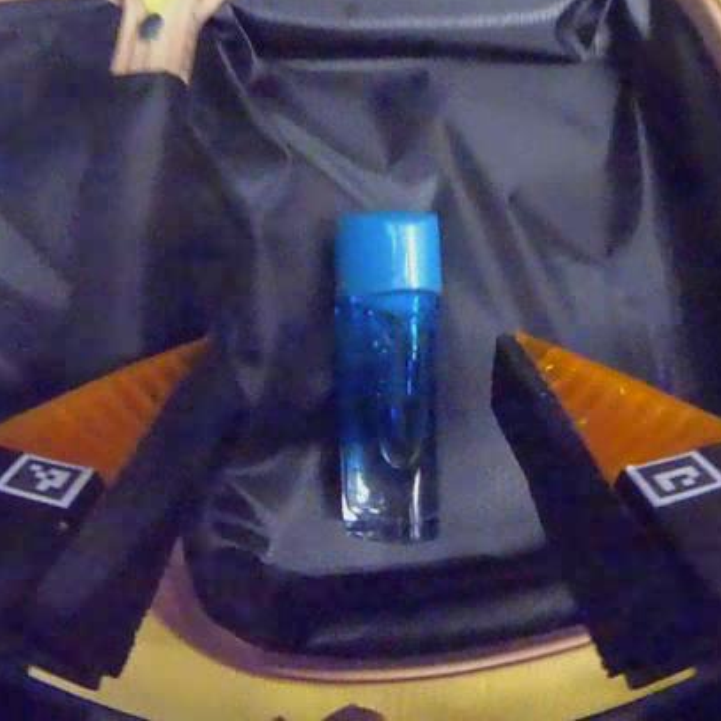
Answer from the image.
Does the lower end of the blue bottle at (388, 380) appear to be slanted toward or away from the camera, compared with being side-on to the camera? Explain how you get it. Ends: lower (385, 543); upper (389, 211)
Axis, upper to lower (right, down, forward): [-0.01, 0.99, 0.15]
Result: away
